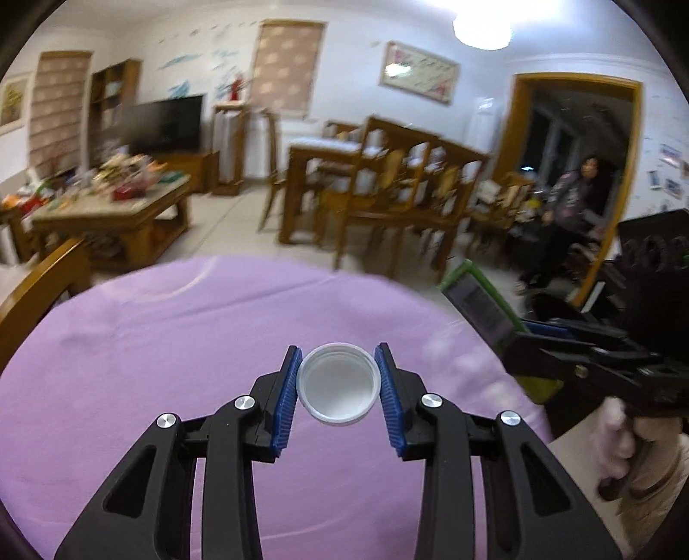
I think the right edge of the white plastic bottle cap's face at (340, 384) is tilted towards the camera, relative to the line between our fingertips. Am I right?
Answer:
yes
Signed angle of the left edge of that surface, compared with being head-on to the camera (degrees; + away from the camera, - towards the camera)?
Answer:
8
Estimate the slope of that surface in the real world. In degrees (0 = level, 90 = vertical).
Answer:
25 degrees
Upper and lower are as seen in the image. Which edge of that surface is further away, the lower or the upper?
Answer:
the upper edge
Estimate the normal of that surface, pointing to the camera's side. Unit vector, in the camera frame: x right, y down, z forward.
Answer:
(-0.13, -0.63, -0.77)
